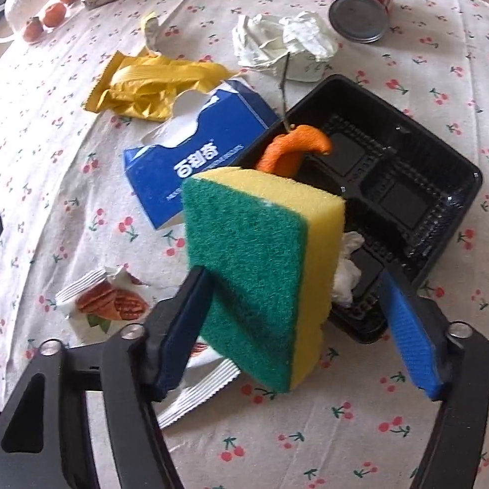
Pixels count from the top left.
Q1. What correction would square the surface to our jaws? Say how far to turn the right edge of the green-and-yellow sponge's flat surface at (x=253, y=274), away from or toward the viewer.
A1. turn it 30 degrees away from the viewer

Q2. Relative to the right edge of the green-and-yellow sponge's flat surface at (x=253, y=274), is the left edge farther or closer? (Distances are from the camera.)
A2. farther

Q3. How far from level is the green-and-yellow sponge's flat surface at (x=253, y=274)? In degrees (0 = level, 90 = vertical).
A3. 47 degrees

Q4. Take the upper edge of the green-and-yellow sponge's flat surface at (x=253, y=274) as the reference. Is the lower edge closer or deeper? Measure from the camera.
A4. deeper

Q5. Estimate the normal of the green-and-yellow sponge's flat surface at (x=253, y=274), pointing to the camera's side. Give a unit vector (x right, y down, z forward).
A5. x=-0.64, y=0.35, z=-0.69

